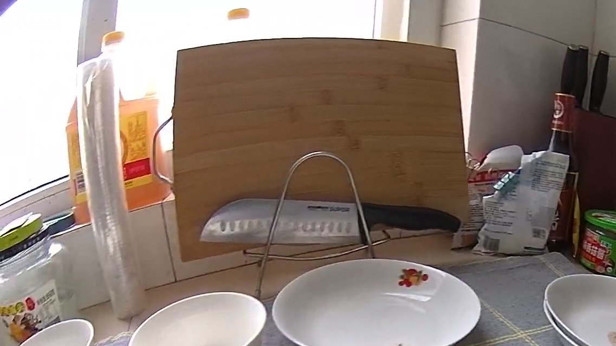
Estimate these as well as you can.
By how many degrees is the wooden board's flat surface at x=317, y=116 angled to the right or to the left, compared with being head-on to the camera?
13° right.
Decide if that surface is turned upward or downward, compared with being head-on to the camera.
Up.
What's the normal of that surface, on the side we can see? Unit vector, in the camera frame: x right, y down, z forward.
[0.18, -0.17, -0.97]
